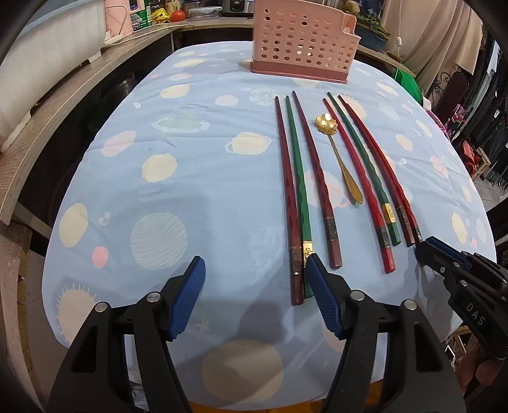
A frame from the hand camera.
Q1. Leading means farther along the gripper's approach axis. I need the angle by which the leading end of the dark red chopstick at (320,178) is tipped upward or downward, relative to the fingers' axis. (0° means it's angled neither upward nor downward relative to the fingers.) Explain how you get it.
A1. Ends: upper (292,91); lower (337,268)
Axis, lower to upper (right, down, forward): x=-0.01, y=-0.87, z=0.49
Fingers: x=-0.01, y=-0.27, z=0.96
Result: 45° upward

